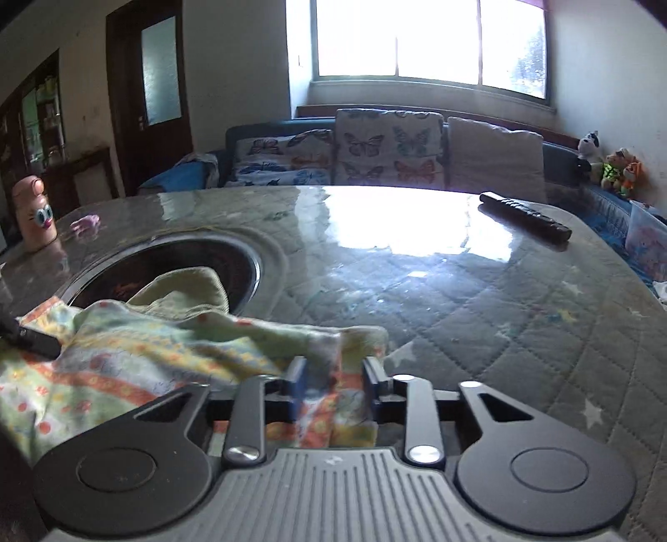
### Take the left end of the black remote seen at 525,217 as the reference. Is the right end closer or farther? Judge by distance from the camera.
closer

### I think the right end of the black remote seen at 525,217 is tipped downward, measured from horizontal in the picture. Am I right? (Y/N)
Y

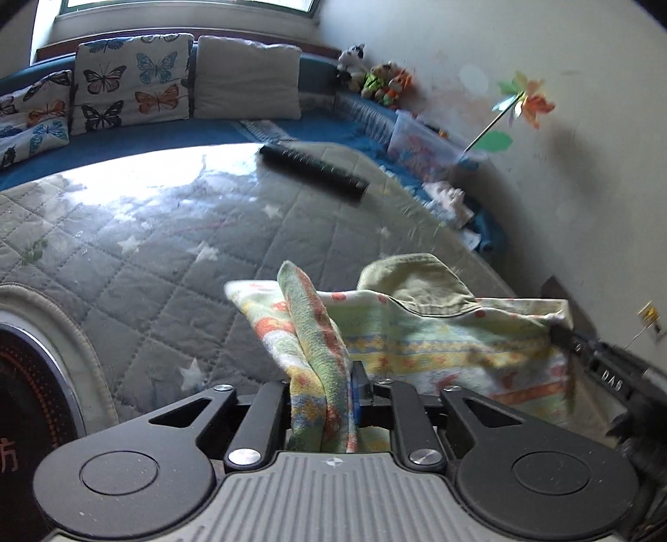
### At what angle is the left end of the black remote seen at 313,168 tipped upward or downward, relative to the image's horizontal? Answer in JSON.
{"direction": "up", "degrees": 24}

